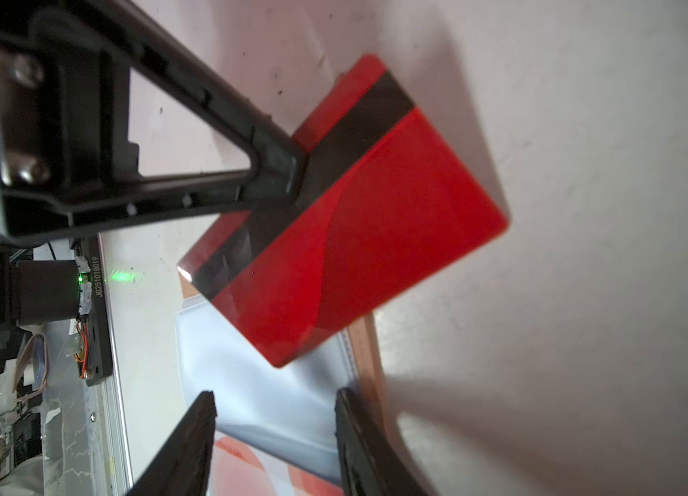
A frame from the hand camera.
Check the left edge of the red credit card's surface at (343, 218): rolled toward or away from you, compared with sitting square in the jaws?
Away.
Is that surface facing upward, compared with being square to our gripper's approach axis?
Yes.
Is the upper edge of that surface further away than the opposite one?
No.
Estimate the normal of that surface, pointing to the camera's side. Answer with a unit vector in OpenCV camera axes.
x=-0.10, y=0.29, z=-0.95
